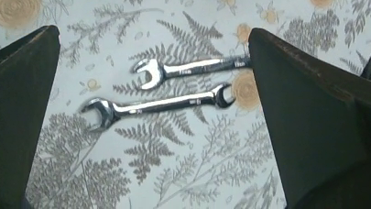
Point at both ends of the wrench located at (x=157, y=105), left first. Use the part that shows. (x=81, y=117) and (x=233, y=94)
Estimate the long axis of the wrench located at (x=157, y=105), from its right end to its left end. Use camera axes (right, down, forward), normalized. x=-0.90, y=0.15, z=-0.41
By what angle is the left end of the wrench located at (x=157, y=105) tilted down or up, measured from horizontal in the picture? down by 9 deg
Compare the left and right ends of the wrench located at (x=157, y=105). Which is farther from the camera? the right end
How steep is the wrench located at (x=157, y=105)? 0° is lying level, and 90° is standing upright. 1 deg
